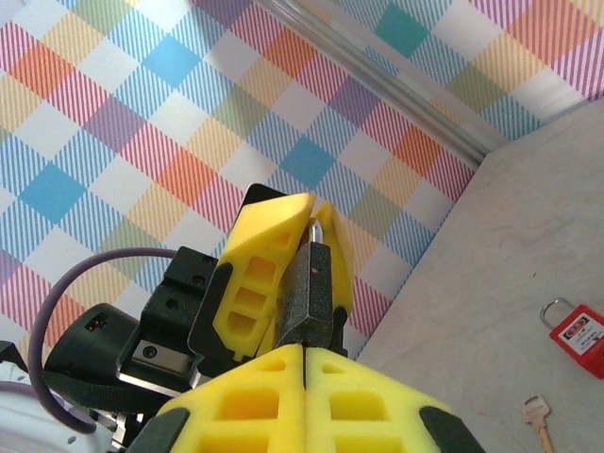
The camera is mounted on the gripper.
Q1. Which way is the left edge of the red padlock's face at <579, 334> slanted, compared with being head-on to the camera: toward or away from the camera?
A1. away

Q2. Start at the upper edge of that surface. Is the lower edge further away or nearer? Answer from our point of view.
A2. nearer

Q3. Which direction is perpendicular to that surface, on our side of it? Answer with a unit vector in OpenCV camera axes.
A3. (-0.81, -0.58, -0.05)

